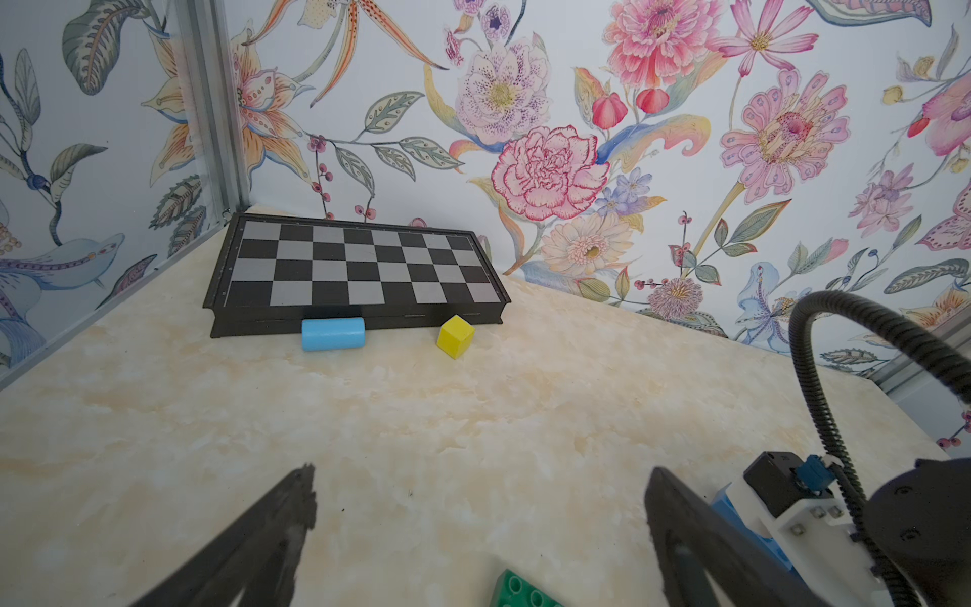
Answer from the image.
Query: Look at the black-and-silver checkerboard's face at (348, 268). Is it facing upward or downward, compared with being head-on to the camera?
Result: upward
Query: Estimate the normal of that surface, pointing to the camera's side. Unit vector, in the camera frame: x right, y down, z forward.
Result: (0.28, -0.74, -0.61)
